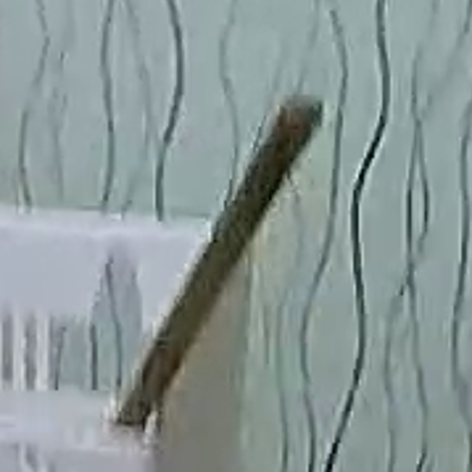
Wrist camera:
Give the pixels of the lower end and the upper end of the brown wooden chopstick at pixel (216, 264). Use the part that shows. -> (124, 432) and (309, 98)
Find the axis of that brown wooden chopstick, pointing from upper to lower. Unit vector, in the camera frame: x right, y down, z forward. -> (-0.34, 0.62, 0.70)
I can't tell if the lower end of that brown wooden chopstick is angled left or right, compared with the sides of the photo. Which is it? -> Left.
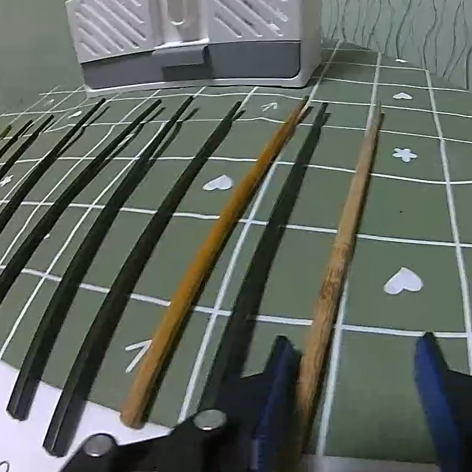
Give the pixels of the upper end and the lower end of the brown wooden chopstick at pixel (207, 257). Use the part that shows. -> (307, 97) and (126, 425)
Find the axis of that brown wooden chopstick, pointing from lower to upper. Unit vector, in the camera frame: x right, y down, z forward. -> (0.38, -0.69, 0.61)
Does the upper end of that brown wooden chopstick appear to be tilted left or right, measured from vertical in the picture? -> Right.
